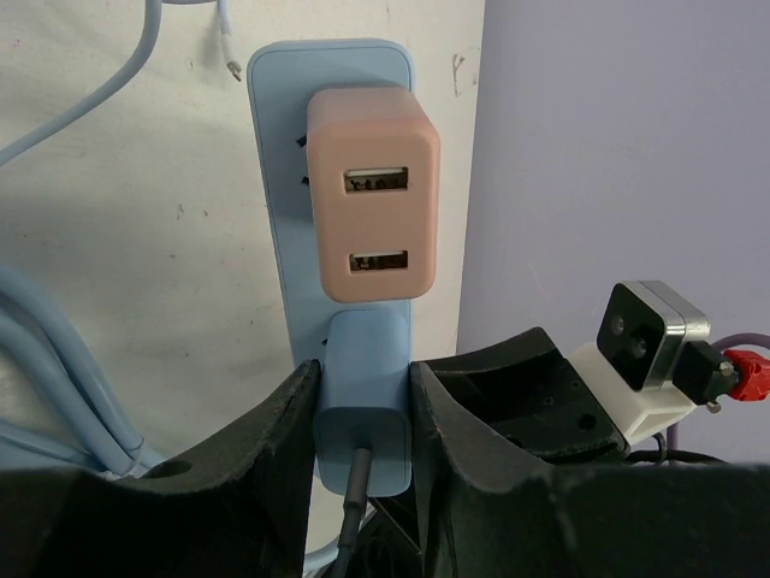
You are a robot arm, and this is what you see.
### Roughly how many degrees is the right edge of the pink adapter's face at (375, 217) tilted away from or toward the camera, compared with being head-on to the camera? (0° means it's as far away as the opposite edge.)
Away from the camera by 4 degrees

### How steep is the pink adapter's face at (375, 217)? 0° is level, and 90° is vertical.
59 degrees

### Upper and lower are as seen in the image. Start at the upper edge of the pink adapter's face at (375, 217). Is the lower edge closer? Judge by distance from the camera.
Nope

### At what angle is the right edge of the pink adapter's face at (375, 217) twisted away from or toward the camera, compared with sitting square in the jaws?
Away from the camera by 5 degrees

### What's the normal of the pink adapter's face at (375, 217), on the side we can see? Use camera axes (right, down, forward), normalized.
x=0.09, y=0.47, z=-0.88

